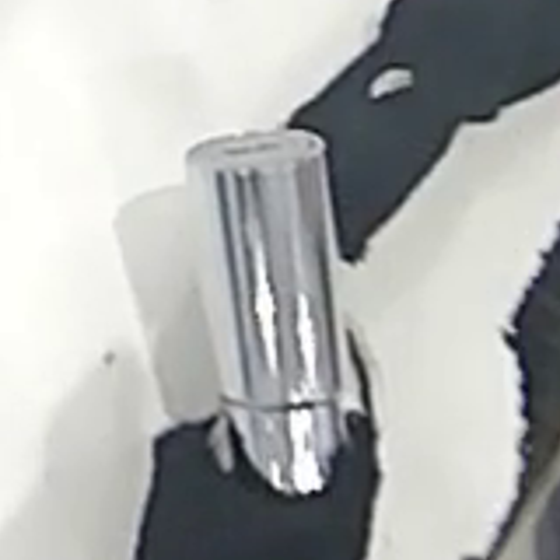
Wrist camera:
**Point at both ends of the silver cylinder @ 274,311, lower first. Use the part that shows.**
291,495 and 256,134

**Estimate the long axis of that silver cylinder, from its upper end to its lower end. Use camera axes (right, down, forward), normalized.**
[0.07, 0.97, 0.23]

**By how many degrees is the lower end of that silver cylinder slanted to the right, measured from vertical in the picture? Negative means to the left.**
5

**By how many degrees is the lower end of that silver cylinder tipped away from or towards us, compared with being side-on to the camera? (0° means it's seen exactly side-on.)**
Away from us by 15°

